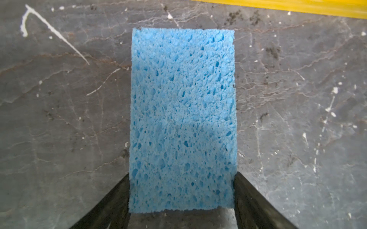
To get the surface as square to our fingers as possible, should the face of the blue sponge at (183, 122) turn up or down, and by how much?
turn it 33° down
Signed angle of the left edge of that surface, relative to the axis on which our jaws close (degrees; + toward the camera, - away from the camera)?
2
